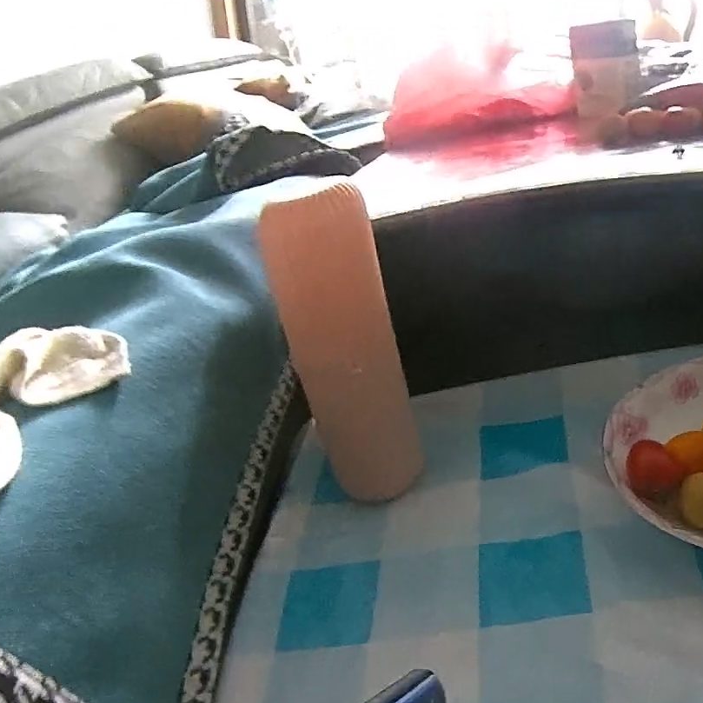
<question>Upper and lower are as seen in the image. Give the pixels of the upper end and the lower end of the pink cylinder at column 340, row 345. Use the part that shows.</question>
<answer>column 300, row 190 and column 392, row 498</answer>
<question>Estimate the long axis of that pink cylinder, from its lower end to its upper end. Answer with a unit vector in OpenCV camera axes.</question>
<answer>[-0.29, -0.87, -0.39]</answer>
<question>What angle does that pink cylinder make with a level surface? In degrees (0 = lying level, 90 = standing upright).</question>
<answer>87°</answer>
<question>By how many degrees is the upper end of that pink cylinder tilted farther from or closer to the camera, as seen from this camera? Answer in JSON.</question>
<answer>{"direction": "closer", "degrees": 23}</answer>
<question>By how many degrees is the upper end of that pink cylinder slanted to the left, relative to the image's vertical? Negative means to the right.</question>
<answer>17</answer>
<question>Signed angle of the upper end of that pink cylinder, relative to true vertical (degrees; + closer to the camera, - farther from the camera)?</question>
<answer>-1</answer>
